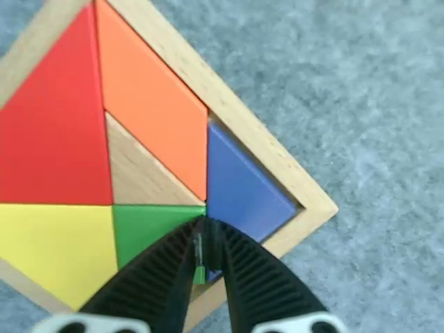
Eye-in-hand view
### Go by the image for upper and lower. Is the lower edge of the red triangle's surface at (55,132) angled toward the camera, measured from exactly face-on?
no

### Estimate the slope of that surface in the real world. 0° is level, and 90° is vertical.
2 degrees

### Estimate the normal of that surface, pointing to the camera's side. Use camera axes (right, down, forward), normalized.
x=-0.01, y=0.35, z=-0.94

